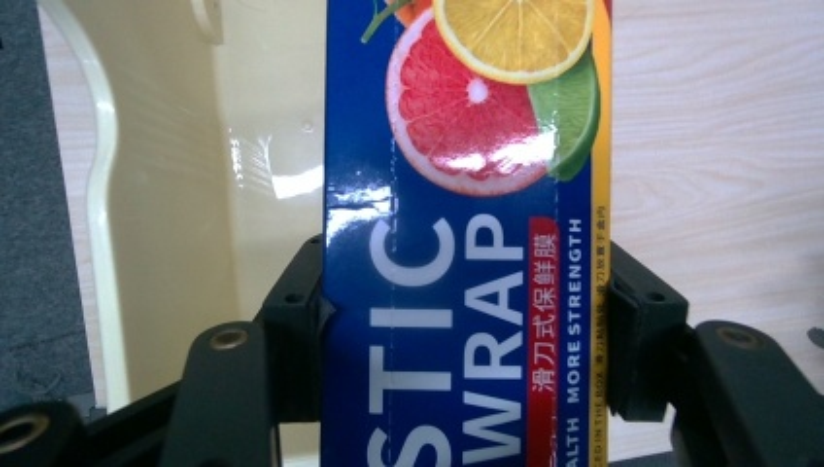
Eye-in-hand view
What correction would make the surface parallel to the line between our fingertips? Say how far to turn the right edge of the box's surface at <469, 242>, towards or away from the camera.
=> Turn it 1 degree towards the camera
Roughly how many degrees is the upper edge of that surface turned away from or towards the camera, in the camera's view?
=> 0 degrees
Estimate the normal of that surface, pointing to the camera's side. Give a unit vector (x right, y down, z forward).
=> x=0.01, y=-0.02, z=-1.00
